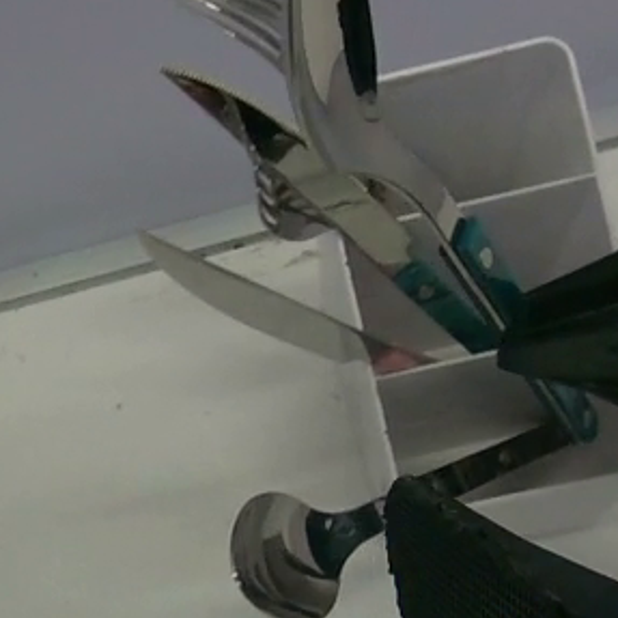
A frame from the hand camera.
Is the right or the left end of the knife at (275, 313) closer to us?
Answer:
the left end
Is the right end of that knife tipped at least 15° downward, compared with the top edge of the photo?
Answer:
yes
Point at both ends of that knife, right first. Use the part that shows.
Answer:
(421, 377) and (132, 250)
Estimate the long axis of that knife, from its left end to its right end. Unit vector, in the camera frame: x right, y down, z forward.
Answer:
(0.61, 0.29, 0.73)
